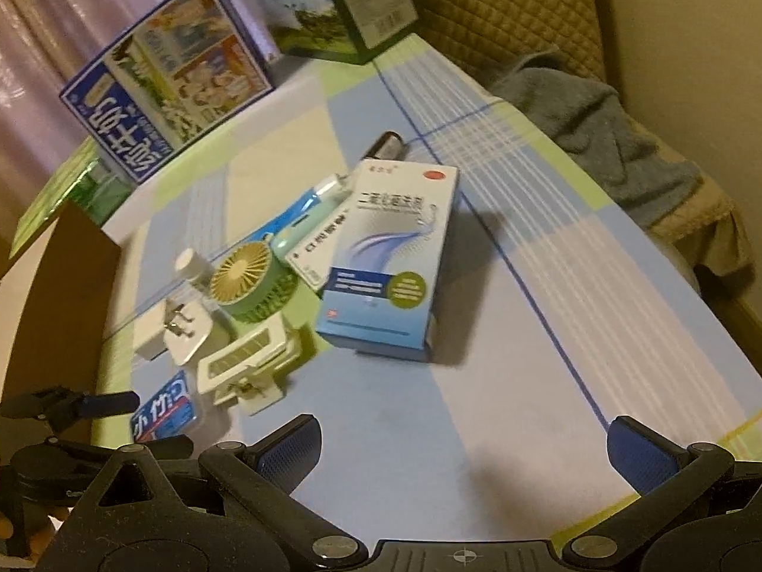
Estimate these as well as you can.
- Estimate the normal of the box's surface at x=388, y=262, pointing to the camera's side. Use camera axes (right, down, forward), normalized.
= [-0.20, -0.33, -0.92]
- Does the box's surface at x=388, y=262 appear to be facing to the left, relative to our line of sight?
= yes
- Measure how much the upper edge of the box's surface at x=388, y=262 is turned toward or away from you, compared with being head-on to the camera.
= 23° away from me
